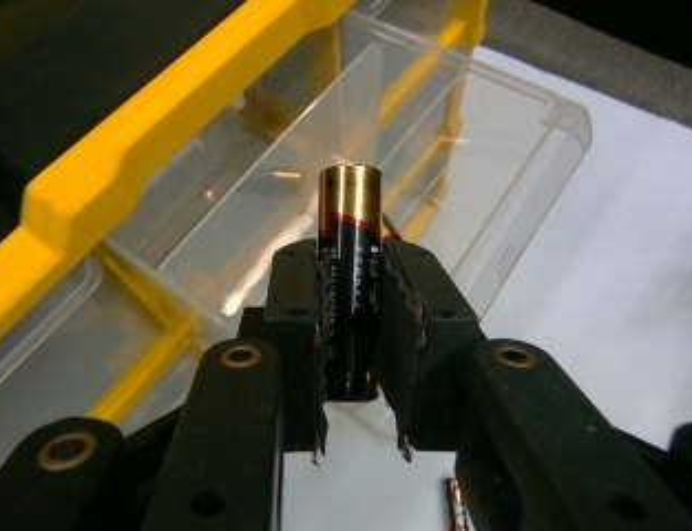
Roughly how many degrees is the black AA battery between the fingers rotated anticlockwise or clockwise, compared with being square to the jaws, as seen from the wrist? 0°
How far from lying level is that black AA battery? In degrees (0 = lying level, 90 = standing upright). 24°
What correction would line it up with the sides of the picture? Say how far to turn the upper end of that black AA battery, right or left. 0°
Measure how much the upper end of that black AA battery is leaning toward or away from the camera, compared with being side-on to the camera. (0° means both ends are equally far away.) 1° away
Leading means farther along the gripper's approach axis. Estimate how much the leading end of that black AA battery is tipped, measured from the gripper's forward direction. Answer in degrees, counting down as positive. -70
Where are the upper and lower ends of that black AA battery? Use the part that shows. (352, 166) and (353, 399)
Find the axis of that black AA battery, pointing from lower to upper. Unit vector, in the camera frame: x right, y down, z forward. [0.00, -1.00, 0.05]
